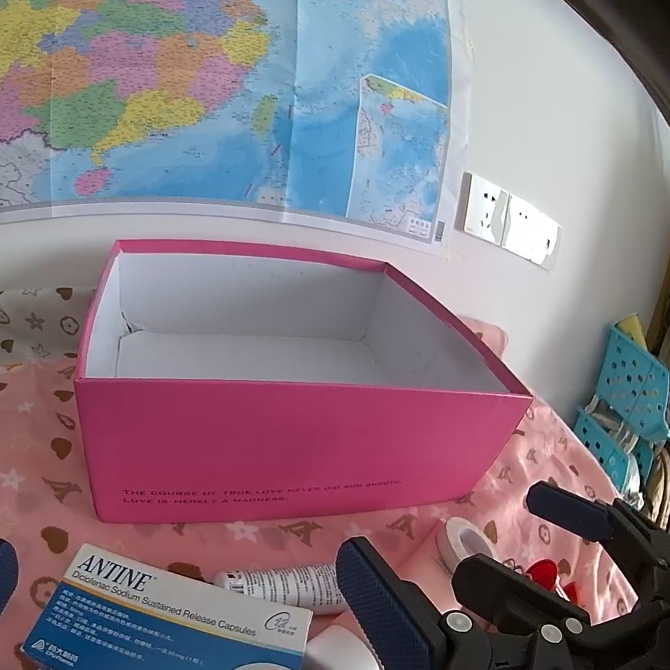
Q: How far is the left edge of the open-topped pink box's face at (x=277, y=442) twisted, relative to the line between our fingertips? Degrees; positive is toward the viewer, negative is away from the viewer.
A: 2
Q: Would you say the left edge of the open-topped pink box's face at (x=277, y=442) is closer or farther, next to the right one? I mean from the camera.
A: Closer
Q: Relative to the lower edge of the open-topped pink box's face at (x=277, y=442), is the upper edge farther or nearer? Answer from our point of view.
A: Nearer
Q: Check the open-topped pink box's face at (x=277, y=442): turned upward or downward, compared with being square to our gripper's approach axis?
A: Downward
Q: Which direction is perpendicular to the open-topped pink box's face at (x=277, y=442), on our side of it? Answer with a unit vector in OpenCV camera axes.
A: [0.36, 0.49, -0.79]
